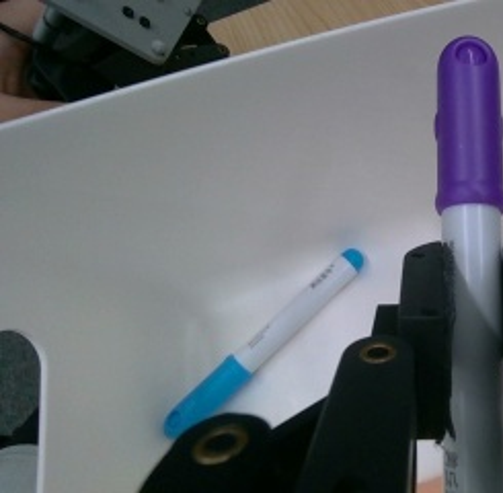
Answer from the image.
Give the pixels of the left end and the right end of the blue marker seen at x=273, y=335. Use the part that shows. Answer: x=166, y=435 and x=362, y=253
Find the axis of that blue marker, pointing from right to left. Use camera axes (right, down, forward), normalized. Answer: x=-0.75, y=0.66, z=-0.07
